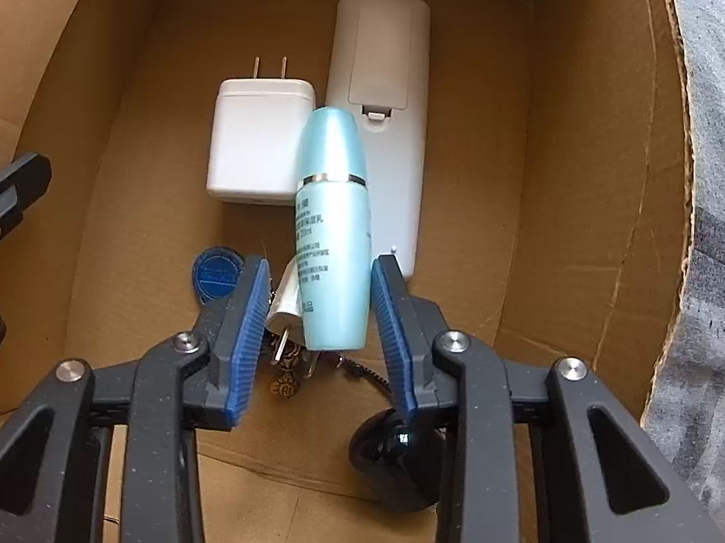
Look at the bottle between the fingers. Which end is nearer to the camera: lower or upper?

The lower end.

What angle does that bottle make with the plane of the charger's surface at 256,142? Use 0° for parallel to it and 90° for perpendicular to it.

13 degrees.

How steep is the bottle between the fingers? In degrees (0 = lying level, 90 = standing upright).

13 degrees.

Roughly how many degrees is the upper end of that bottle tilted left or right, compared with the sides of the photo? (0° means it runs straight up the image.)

0 degrees.

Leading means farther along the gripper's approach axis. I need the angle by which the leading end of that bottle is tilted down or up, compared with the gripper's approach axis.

51 degrees up.

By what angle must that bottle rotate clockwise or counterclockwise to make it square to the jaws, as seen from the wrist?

0 degrees.

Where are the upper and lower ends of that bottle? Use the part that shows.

330,106 and 331,351

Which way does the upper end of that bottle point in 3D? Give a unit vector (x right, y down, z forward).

(-0.03, -0.99, 0.15)

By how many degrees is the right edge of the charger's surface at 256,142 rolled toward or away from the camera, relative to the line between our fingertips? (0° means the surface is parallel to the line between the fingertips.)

3 degrees toward the camera.

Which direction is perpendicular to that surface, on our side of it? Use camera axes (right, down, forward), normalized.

(0.05, 0.07, -1.00)

